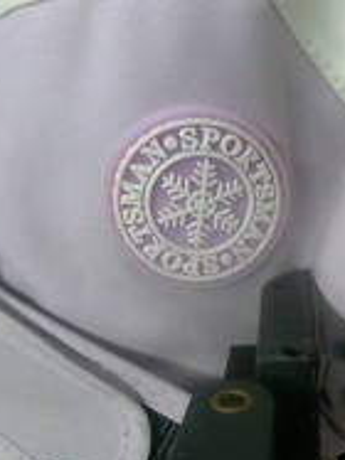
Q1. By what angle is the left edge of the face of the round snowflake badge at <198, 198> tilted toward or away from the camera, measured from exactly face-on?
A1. Away from the camera by 7 degrees

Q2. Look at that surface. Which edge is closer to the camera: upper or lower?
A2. The upper edge

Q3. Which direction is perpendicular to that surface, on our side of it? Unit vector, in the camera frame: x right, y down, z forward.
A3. (-0.16, 0.25, -0.95)

